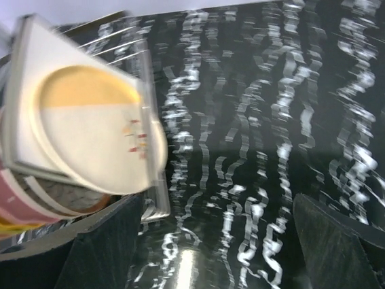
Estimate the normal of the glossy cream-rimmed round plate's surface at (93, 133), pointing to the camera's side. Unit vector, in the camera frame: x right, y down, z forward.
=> x=0.72, y=-0.39, z=-0.58
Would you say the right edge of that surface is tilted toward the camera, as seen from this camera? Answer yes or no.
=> no
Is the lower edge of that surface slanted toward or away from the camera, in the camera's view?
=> toward
